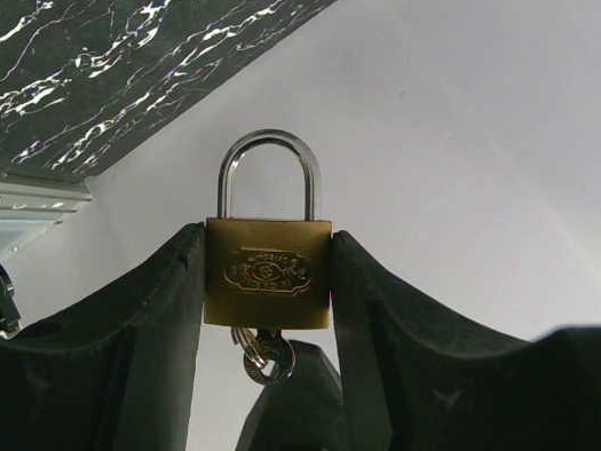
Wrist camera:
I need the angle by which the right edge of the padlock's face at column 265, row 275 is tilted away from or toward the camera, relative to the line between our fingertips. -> Toward by 5 degrees.
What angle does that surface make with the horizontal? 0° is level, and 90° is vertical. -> 89 degrees.
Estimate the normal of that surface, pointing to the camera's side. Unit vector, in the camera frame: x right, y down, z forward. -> [-0.03, -0.01, -1.00]
